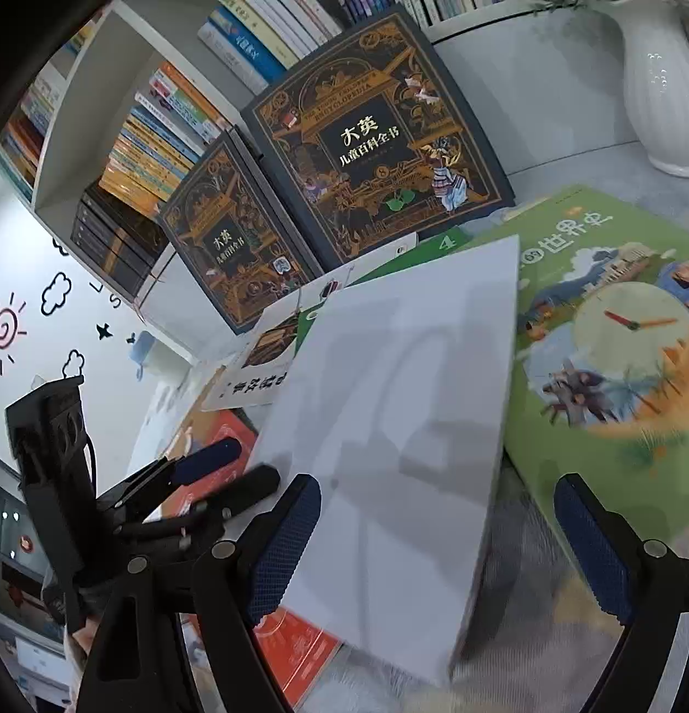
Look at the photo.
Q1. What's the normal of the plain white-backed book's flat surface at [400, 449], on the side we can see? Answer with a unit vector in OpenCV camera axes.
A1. x=-0.64, y=-0.55, z=-0.54

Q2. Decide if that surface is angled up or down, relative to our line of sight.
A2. Up.

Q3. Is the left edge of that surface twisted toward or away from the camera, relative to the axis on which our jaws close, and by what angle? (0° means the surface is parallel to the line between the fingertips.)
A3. 28° away.

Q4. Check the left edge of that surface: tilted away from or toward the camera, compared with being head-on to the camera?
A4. Away.

